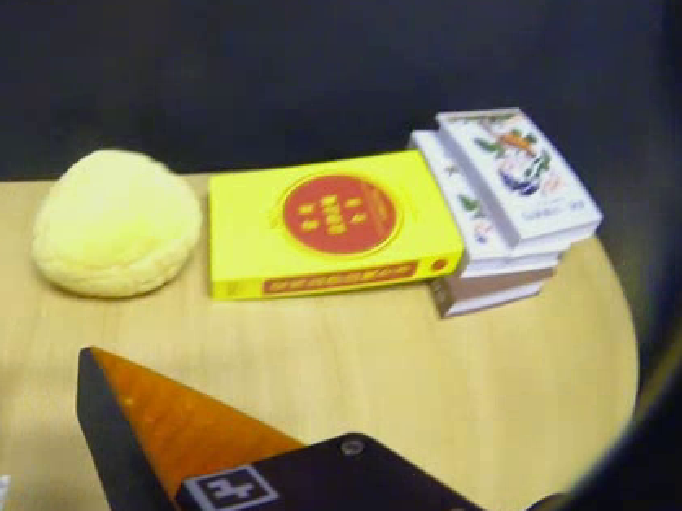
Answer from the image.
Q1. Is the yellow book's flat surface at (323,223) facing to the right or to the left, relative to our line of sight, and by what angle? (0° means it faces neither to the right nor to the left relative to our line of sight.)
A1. Right by 4 degrees

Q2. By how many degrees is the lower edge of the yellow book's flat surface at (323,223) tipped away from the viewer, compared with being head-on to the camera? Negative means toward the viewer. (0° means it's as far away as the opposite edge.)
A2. -45

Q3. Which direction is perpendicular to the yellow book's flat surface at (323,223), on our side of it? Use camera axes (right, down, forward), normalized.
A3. (0.10, -0.65, -0.75)

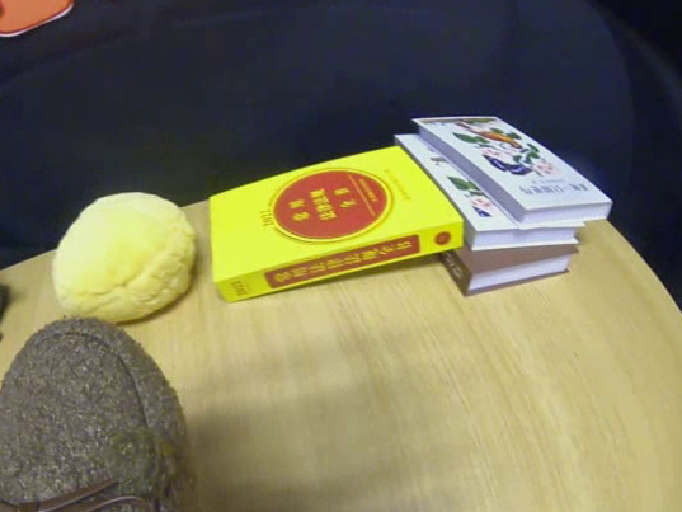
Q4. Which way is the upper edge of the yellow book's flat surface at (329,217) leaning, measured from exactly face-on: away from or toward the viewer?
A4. Away

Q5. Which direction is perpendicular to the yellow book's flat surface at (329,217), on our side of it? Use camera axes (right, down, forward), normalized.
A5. (-0.17, -0.69, -0.70)

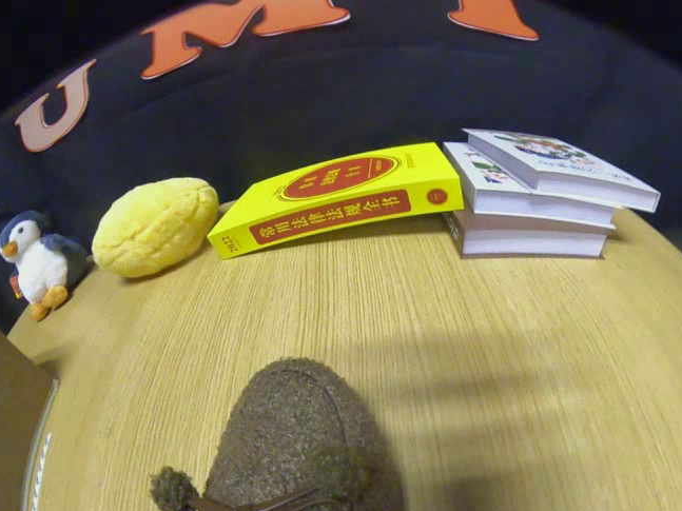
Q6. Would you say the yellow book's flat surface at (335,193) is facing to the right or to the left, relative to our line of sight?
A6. Left

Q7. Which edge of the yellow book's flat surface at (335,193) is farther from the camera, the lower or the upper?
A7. Upper

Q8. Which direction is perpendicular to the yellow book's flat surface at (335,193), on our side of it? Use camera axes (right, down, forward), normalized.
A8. (-0.32, -0.80, -0.52)

